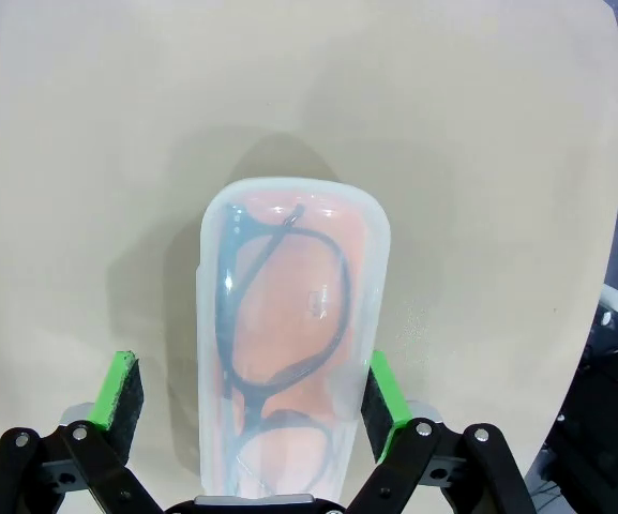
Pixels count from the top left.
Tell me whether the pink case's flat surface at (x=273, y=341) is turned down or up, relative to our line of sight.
down

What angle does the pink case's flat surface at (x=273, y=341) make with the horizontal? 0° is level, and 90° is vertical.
7°

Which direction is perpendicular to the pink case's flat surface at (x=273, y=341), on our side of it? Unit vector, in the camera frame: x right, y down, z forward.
x=0.07, y=0.19, z=-0.98

